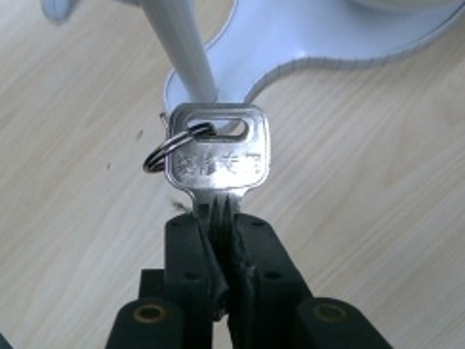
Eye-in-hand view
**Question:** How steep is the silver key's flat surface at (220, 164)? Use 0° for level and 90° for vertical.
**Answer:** 16°

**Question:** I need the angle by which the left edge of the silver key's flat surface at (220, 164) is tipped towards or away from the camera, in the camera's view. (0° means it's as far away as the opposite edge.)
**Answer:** 8° towards the camera

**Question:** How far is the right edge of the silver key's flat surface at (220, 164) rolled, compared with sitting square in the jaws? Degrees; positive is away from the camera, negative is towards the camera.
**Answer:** 3

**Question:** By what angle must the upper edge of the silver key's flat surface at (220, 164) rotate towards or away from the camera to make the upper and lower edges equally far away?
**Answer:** turn it 3° towards the camera

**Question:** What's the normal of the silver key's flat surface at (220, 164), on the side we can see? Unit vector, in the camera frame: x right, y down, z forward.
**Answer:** (0.17, -0.03, -0.98)

